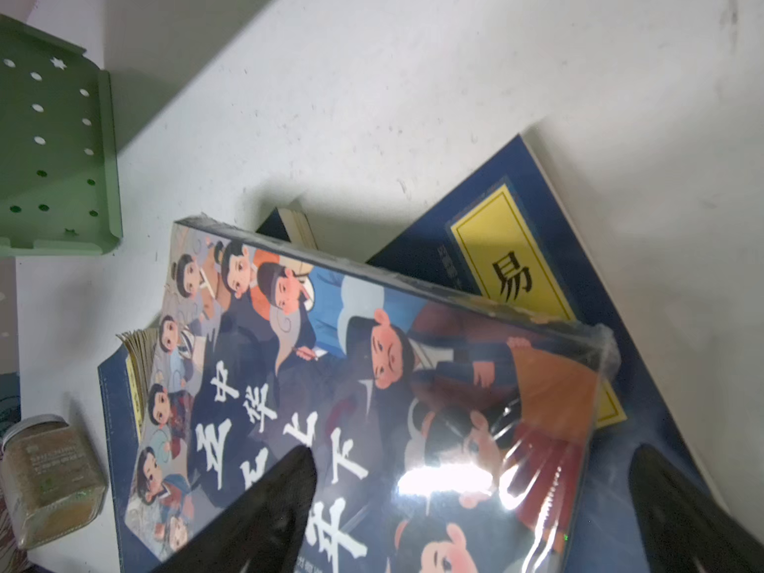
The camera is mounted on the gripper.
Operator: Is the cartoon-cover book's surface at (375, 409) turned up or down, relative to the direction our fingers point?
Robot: up
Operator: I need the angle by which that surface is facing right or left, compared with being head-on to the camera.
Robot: left by 43 degrees
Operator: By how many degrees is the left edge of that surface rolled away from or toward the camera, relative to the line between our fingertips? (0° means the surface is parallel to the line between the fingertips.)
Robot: away by 26 degrees
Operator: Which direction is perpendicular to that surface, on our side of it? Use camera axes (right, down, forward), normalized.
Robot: [-0.65, 0.02, -0.76]
